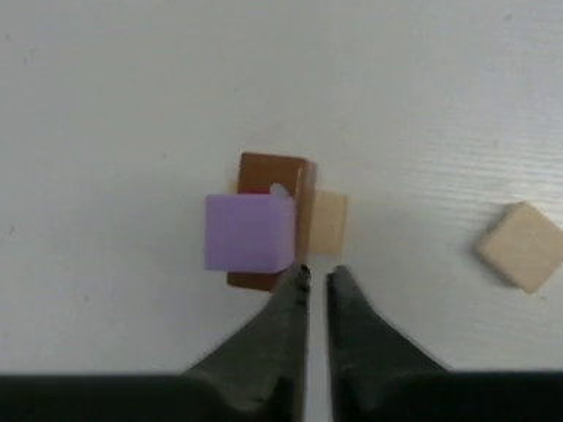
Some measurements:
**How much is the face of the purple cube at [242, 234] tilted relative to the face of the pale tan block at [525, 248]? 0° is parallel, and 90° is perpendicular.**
7 degrees.

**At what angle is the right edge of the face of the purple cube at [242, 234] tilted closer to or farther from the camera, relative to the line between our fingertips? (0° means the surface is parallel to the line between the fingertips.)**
7 degrees closer to the camera.

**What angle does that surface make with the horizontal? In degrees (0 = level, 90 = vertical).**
7 degrees.

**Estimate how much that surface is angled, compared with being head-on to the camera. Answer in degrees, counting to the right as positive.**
-14

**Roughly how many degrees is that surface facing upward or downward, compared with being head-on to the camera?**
7 degrees downward.

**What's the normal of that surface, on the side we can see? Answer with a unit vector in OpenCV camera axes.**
(-0.18, 0.08, -0.98)

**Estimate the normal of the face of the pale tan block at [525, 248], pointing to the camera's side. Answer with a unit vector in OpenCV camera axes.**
(-0.25, -0.02, -0.97)

